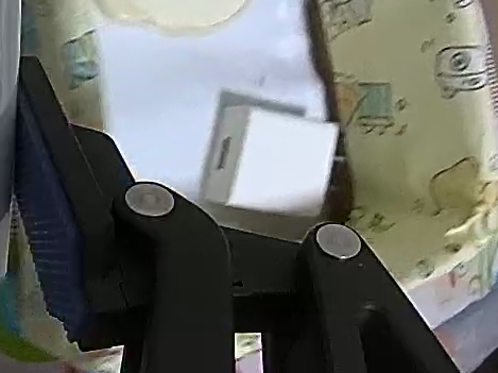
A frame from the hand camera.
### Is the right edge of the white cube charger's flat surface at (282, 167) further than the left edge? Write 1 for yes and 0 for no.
1

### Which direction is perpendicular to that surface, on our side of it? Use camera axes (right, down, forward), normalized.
(0.47, 0.09, -0.88)

